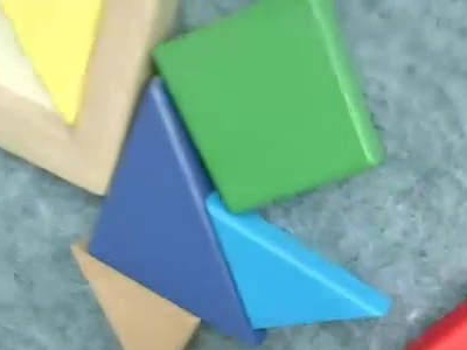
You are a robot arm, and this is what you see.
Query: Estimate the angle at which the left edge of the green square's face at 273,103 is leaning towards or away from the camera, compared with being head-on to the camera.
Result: 17° away from the camera
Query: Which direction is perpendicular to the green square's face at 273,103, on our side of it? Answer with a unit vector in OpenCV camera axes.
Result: x=-0.35, y=0.29, z=-0.89
